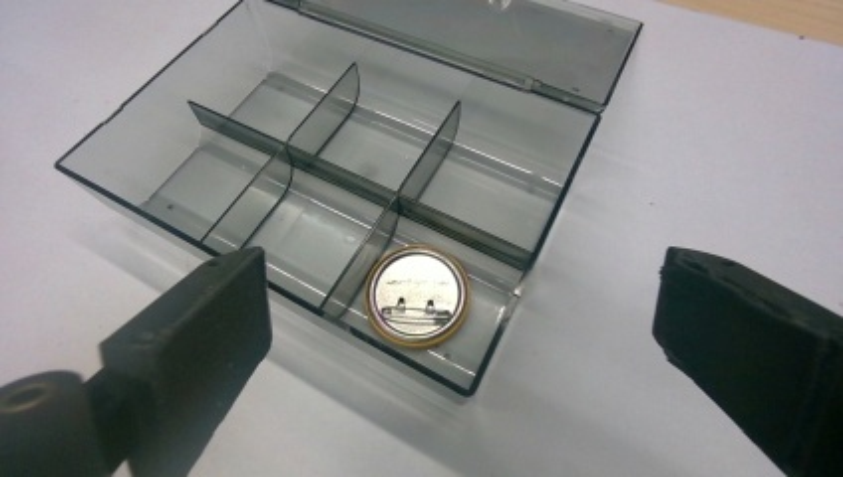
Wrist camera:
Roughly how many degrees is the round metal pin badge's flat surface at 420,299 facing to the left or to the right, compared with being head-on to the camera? left by 1°
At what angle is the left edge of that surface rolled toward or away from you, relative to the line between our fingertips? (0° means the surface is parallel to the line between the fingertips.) away by 1°
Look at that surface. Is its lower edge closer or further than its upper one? closer
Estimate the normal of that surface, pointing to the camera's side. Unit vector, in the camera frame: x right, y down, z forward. x=-0.01, y=-0.47, z=-0.88
